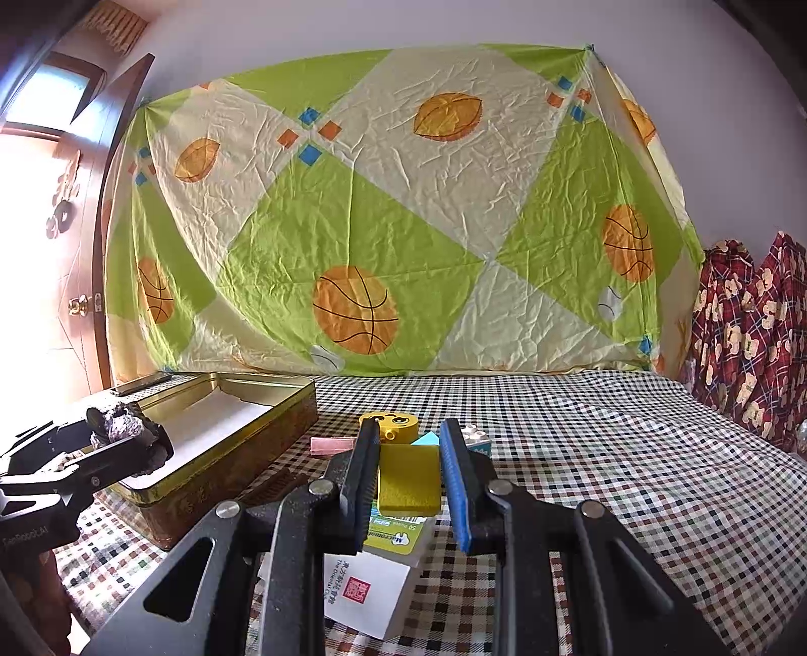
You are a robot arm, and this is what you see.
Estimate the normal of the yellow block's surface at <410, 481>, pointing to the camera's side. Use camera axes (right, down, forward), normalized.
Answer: x=-0.01, y=-0.53, z=-0.85
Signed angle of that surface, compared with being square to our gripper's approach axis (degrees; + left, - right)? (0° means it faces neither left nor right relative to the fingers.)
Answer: 0
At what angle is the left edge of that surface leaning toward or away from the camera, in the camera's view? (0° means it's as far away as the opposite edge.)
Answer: 1 degree toward the camera.
